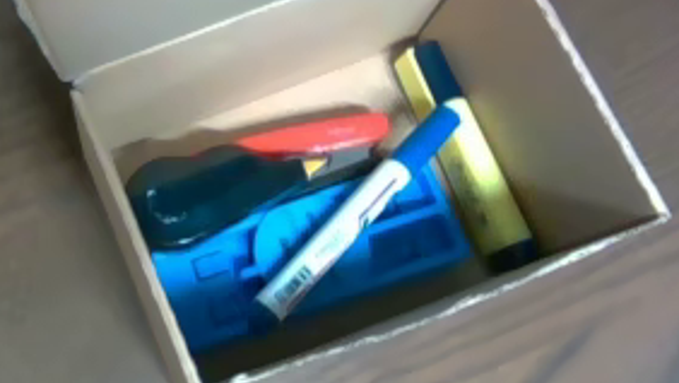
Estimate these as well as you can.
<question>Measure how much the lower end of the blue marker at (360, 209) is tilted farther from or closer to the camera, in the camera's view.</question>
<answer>Closer to the camera by 20°</answer>
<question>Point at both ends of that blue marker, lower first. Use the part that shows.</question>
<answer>(267, 310) and (461, 100)</answer>
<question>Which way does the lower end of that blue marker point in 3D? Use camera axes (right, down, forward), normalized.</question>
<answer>[-0.62, 0.71, -0.34]</answer>
